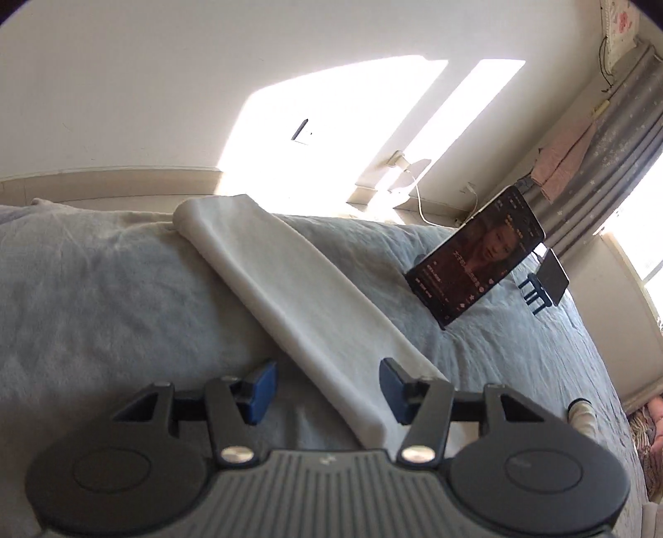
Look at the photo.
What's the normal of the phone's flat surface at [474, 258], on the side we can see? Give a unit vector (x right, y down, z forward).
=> (-0.10, 0.18, -0.98)
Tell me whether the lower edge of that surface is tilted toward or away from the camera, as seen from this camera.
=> away
